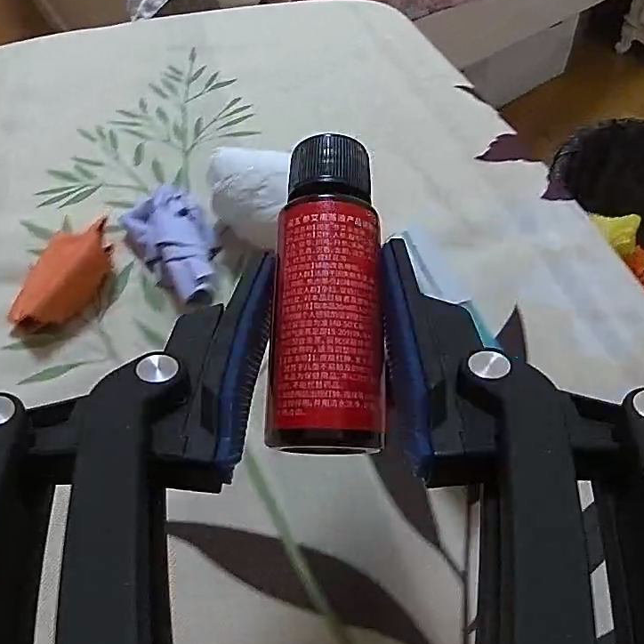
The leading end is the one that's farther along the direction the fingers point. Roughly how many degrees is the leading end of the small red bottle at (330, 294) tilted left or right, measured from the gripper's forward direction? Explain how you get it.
Ends: upper (335, 134); lower (324, 453)
Axis, lower to upper (right, down, forward): (0.04, -0.94, 0.33)
Fingers: (-0.01, -0.58, 0.81)
Result: Right by 3°

